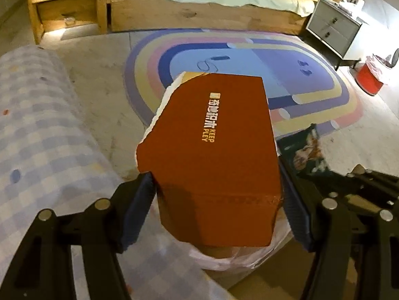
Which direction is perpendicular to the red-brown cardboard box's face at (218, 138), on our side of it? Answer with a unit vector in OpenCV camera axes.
[-0.03, -0.67, -0.74]

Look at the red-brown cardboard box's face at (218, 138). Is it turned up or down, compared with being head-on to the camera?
up

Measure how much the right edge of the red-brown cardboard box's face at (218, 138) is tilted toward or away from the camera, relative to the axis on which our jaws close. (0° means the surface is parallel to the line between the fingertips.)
0 degrees

